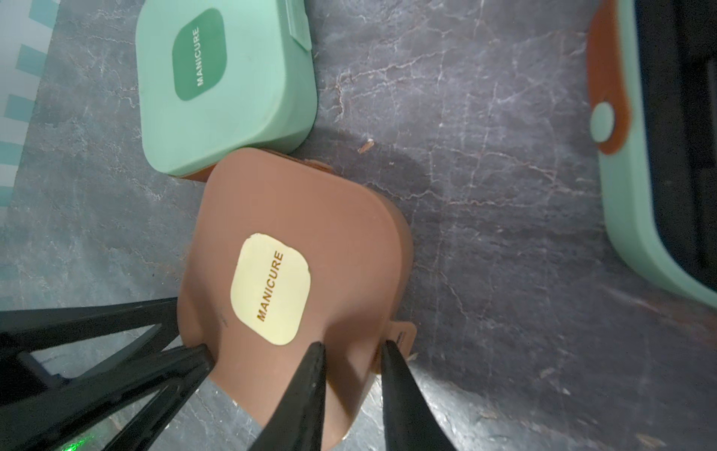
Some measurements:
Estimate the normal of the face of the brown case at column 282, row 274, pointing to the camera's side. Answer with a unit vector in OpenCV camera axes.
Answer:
x=-0.37, y=-0.02, z=-0.93
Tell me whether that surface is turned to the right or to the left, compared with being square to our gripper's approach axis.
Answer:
left
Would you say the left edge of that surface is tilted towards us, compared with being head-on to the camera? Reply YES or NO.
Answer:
NO
